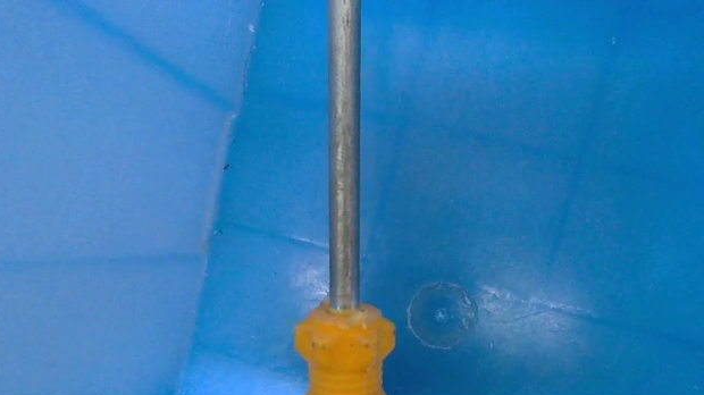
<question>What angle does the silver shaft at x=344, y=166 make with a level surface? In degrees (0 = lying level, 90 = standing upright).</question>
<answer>6°.</answer>
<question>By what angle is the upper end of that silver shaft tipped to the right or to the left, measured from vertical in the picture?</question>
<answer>0°.</answer>
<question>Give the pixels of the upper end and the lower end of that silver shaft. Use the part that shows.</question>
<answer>x=345, y=0 and x=343, y=309</answer>
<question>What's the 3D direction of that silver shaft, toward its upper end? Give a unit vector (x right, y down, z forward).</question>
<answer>[0.01, -1.00, 0.01]</answer>
